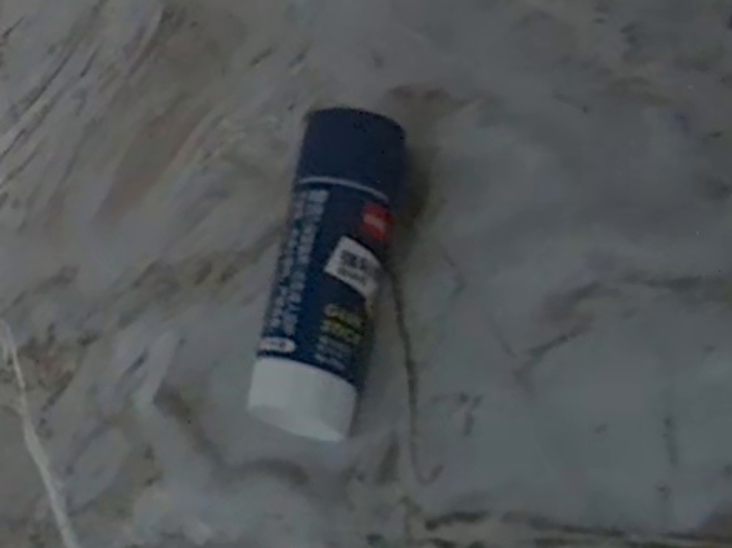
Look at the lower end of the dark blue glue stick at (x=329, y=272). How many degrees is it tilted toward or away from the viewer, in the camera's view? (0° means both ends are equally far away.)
Toward the viewer by 20°.
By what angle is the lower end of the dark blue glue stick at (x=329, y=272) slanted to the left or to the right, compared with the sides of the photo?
To the left by 11°.
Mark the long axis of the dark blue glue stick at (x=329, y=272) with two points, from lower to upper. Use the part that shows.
(x=297, y=434) and (x=361, y=110)
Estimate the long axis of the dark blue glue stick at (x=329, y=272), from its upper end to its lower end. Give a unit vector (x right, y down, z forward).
[-0.20, 0.92, -0.34]
